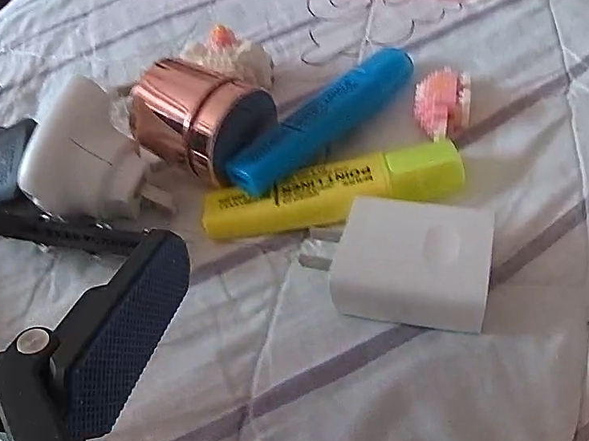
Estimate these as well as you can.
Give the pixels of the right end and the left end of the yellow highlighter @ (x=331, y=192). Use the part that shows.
(x=460, y=157) and (x=202, y=224)
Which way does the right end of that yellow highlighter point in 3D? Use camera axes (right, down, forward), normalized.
(0.96, -0.25, -0.16)
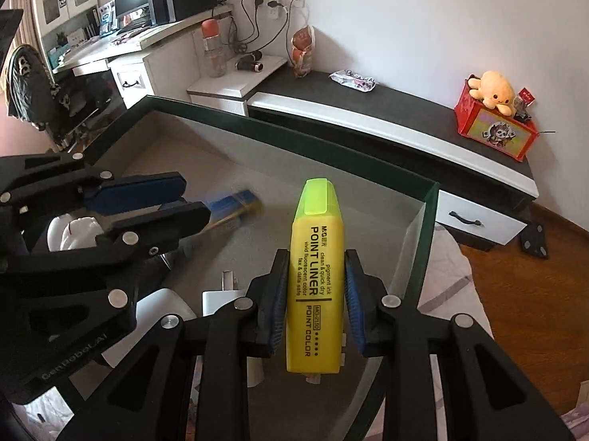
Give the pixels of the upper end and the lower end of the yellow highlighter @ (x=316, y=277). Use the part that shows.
(x=320, y=178) and (x=312, y=374)
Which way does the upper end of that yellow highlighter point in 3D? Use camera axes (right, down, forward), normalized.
(0.09, -0.83, 0.56)
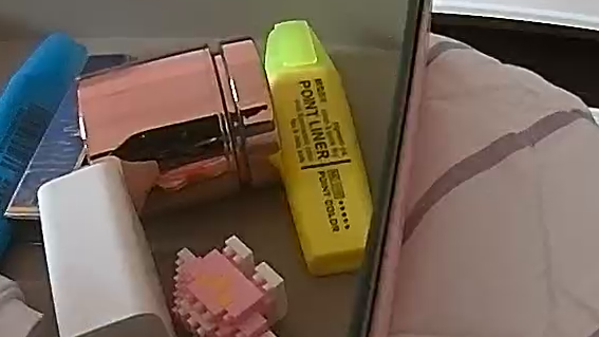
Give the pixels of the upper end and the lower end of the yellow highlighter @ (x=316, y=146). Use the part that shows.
(x=293, y=20) and (x=340, y=272)
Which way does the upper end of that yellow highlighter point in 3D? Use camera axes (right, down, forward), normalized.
(-0.12, -0.76, 0.64)
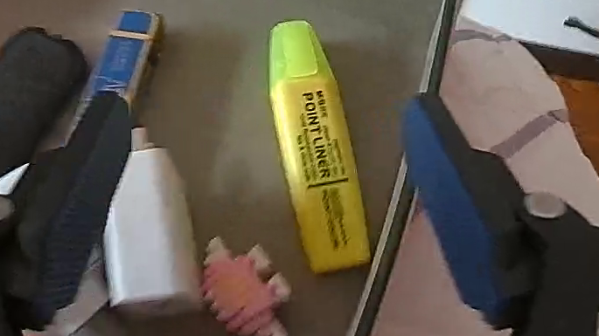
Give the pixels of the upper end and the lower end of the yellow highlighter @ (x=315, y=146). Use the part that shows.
(x=285, y=20) and (x=343, y=271)
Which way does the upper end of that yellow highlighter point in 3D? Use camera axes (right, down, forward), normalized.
(-0.20, -0.94, 0.29)
